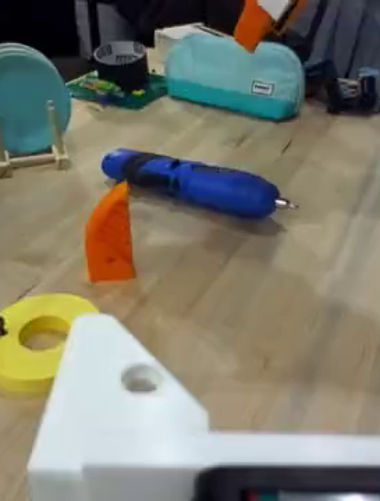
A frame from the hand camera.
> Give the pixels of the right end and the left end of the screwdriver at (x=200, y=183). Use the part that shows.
(x=296, y=209) and (x=103, y=157)
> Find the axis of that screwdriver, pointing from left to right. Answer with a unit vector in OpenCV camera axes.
[0.87, 0.28, -0.40]
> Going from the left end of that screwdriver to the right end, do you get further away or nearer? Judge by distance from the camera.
nearer
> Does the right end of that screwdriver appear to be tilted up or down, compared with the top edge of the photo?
down
